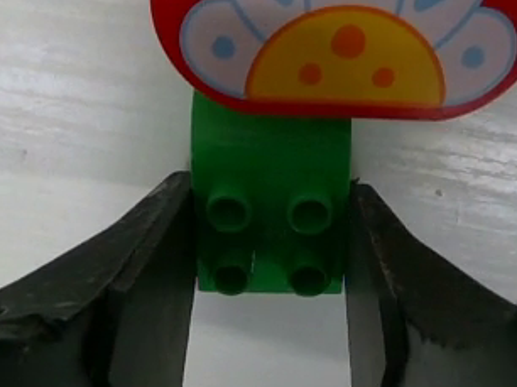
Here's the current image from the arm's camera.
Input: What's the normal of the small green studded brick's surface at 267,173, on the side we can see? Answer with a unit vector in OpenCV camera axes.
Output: [-0.13, 0.41, -0.90]
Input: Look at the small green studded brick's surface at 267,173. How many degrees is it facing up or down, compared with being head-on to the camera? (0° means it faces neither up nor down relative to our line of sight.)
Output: Down by 23°.
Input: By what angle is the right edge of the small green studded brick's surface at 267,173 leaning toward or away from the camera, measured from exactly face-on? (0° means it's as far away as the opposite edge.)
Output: Toward by 7°.
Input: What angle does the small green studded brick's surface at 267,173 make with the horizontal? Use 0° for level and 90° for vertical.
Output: 9°.
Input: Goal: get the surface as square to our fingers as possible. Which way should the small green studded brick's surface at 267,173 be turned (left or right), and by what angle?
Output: Turn it right by 5°.
